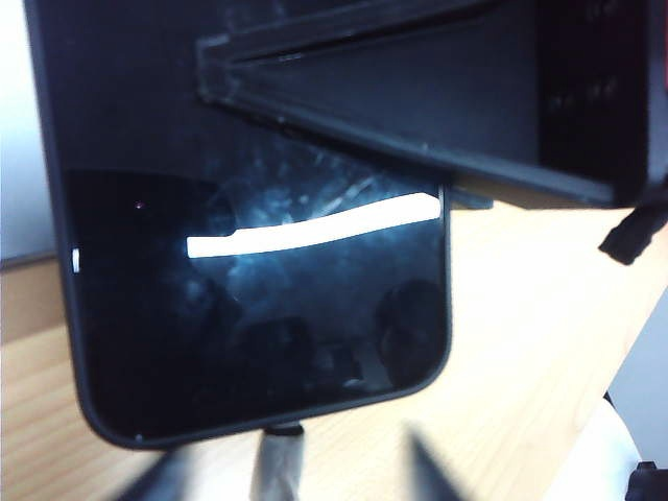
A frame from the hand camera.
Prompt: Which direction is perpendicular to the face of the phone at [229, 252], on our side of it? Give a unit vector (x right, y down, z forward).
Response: [0.31, 0.10, -0.95]

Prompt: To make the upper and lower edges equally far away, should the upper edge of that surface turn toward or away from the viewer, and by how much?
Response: turn it 6° away from the viewer

